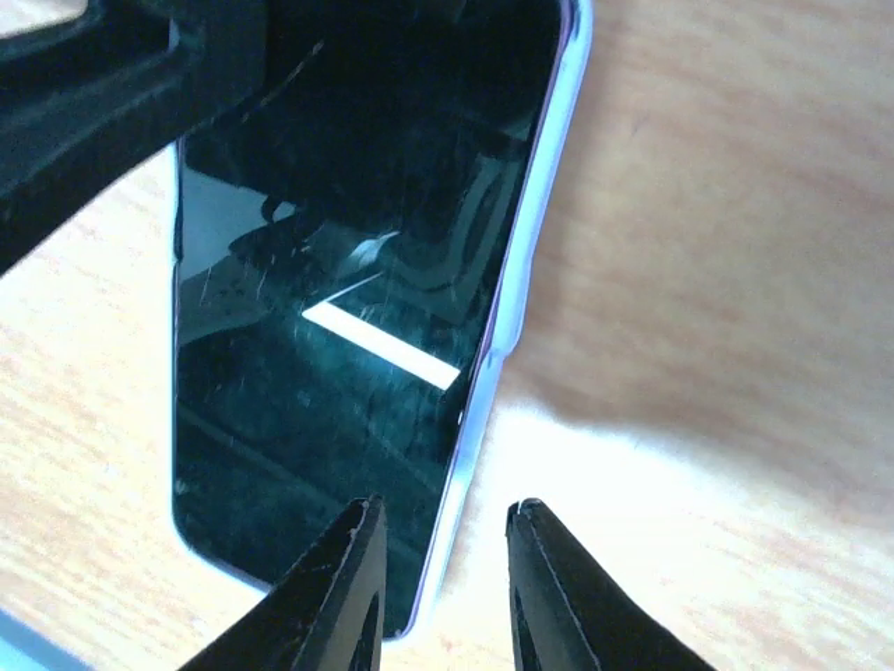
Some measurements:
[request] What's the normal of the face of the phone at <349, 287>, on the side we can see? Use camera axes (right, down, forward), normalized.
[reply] [-0.28, 0.31, -0.91]
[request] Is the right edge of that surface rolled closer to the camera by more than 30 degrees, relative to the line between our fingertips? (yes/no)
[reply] No.
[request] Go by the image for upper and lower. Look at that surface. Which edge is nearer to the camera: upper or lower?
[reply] Upper.
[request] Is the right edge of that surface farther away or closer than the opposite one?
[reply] Closer.
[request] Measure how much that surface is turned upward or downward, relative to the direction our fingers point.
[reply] 7 degrees up.
